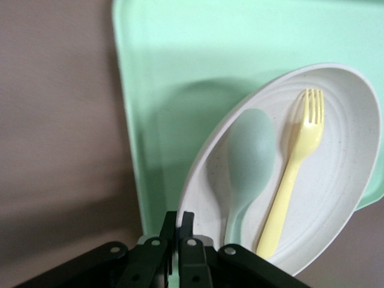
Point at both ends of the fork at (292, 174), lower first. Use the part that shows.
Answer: (261, 257) and (323, 90)
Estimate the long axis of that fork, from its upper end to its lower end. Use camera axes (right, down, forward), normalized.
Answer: (-0.19, 0.93, 0.32)
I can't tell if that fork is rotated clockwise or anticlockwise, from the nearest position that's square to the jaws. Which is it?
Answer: clockwise
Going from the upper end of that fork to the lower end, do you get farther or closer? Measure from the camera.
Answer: farther
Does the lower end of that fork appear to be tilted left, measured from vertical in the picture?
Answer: yep
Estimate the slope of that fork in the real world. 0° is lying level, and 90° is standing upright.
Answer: 8 degrees
